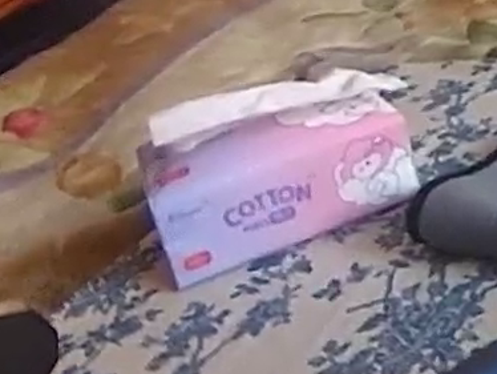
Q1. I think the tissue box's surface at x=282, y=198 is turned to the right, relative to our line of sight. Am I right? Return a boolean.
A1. true

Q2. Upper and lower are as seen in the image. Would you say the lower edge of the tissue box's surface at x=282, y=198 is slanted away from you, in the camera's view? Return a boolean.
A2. true

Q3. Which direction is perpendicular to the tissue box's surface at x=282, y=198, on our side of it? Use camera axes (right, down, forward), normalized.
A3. (0.18, 0.33, -0.93)

